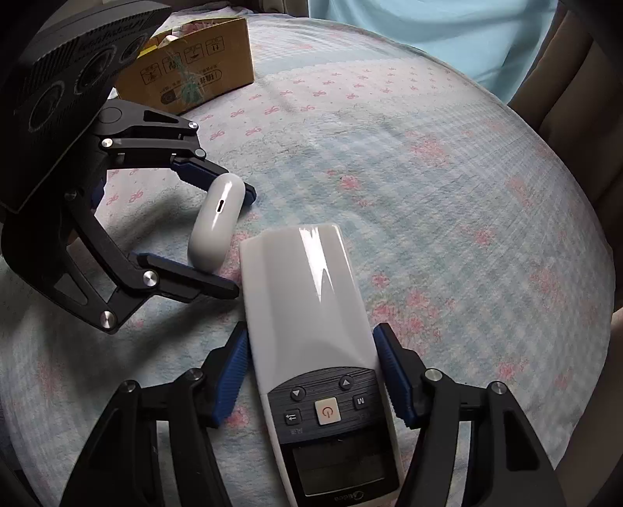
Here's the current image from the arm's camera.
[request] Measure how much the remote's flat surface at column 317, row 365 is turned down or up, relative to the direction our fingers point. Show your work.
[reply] Normal (right, down, forward): x=-0.02, y=-0.46, z=-0.89
Fingers: x=0.00, y=-0.20, z=0.98
Result: Up by 39 degrees
